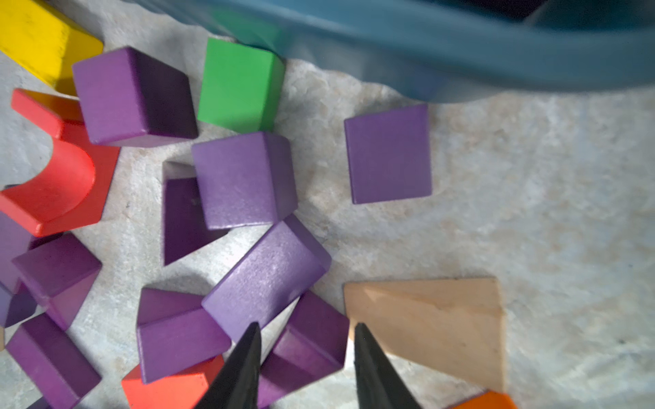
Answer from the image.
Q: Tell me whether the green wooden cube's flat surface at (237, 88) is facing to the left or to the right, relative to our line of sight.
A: To the left
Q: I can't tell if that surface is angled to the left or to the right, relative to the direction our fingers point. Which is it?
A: To the left
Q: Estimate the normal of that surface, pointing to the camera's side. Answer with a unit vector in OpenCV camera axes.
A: [-0.14, 0.25, -0.96]
